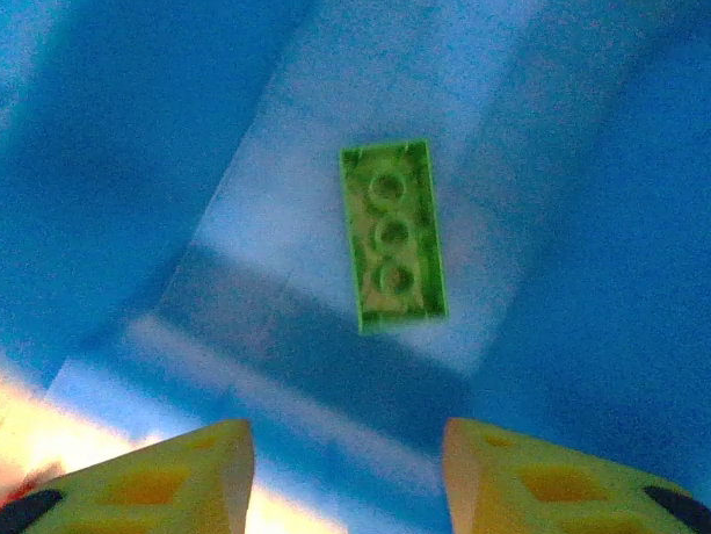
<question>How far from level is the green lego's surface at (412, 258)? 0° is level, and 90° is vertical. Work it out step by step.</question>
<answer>Normal (right, down, forward): (0.03, 0.02, -1.00)
Up: (0.05, 0.01, -1.00)
Result: 2°</answer>
